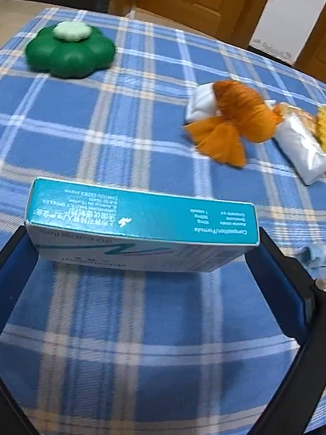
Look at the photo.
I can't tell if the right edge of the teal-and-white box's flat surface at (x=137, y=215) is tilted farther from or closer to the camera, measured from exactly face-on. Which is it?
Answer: farther
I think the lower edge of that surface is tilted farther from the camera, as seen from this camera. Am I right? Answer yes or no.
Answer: no
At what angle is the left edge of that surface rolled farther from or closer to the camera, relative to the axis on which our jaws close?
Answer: closer by 10°
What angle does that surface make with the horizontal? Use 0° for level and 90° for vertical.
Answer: 10°
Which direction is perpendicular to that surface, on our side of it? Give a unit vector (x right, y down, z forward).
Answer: [0.25, -0.30, -0.92]
